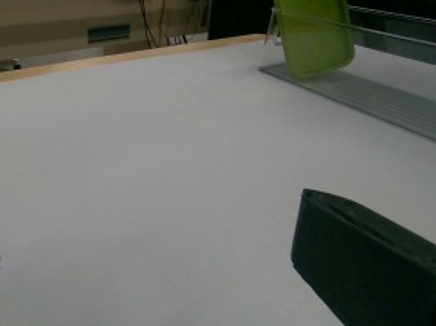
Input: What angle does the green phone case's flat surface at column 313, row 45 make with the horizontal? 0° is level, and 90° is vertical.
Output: 90 deg
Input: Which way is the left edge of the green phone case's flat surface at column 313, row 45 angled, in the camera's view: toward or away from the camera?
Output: away
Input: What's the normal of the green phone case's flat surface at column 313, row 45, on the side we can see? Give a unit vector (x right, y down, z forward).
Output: (-0.73, 0.24, -0.64)
